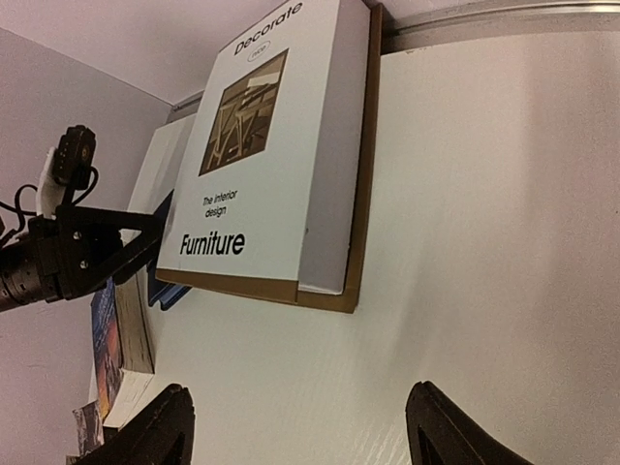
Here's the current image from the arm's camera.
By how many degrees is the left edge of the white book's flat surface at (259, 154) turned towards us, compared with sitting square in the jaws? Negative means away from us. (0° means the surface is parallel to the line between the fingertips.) -41
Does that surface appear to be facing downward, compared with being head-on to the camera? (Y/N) N
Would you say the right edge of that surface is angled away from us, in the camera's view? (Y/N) N
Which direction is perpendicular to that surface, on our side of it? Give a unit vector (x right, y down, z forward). x=-0.65, y=-0.27, z=-0.71
